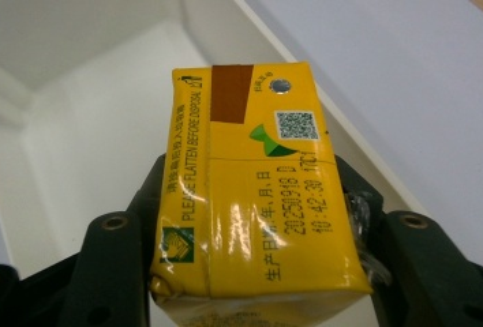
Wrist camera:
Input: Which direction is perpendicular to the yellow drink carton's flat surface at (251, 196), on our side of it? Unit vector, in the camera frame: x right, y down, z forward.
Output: x=-0.01, y=-0.47, z=-0.88
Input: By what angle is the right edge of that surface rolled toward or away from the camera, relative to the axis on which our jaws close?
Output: 3° toward the camera
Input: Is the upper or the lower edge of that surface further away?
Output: the upper edge
